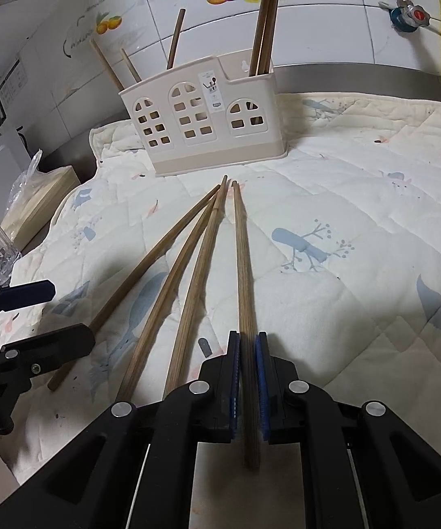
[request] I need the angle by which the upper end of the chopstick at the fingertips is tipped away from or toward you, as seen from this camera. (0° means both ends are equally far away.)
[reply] Away by 45 deg
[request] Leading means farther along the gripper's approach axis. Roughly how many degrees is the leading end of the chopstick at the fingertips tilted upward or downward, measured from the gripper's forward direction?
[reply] Up by 33 deg
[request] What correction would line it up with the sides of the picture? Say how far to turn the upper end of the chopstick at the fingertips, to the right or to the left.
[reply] Turn it right by 3 deg
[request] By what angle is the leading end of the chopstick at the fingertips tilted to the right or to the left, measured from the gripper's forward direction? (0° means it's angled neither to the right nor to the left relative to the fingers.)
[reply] Left by 3 deg
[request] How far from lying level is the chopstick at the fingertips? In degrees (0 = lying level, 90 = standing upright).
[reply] 0 deg
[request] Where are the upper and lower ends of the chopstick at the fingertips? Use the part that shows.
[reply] (239, 180) and (254, 471)
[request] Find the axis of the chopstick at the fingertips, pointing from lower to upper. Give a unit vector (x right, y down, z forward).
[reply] (0.03, -0.71, 0.71)
